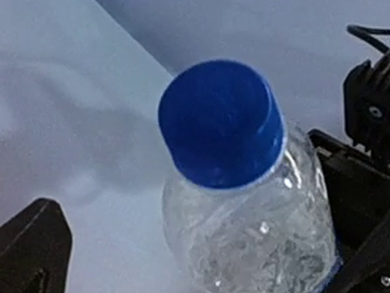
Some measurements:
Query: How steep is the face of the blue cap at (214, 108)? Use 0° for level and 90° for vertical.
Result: 47 deg
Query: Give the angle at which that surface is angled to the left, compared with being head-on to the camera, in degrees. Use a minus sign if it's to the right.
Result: 10
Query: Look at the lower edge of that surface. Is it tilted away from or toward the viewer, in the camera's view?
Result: Toward
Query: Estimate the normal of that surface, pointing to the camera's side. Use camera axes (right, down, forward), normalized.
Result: x=-0.20, y=-0.30, z=-0.93
